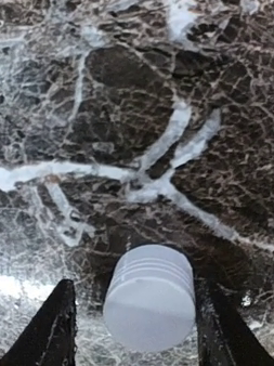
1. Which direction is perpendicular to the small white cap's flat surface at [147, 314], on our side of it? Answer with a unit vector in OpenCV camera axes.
[-0.10, 0.20, -0.98]
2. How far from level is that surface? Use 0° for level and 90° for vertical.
3°
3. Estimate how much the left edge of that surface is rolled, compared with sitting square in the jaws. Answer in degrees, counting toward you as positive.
-6
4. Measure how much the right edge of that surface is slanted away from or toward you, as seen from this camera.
toward me by 5°
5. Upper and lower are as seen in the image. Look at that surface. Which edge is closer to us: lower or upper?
the upper edge
